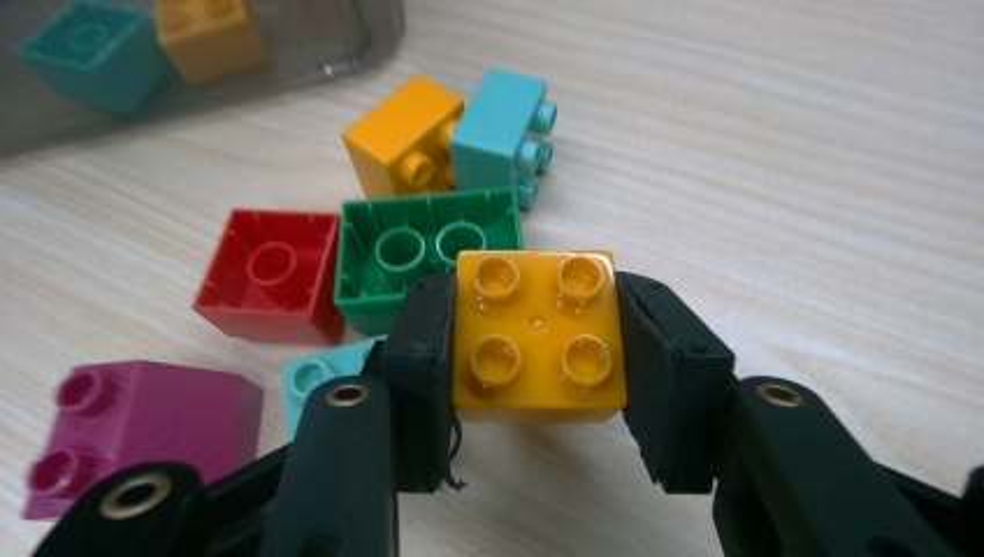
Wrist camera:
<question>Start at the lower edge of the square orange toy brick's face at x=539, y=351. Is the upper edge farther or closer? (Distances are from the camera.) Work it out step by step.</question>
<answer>Normal (right, down, forward): x=0.00, y=-0.47, z=-0.88
Result: farther</answer>
